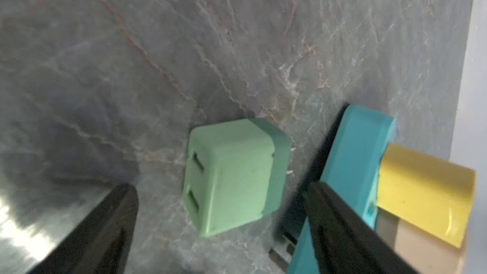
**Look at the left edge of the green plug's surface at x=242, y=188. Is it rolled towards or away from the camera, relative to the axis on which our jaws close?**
Towards.

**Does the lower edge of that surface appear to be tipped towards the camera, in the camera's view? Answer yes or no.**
No.

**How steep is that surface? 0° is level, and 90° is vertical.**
3°.

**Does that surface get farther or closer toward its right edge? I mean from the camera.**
Farther.

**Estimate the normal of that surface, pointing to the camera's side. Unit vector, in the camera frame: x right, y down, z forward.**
x=0.55, y=0.43, z=-0.72

